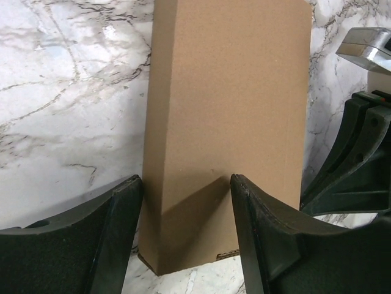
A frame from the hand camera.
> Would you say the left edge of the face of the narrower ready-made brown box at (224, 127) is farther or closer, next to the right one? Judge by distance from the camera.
Closer.
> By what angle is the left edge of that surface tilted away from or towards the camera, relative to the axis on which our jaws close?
32 deg towards.
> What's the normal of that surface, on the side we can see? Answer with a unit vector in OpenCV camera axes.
x=0.52, y=0.03, z=-0.85
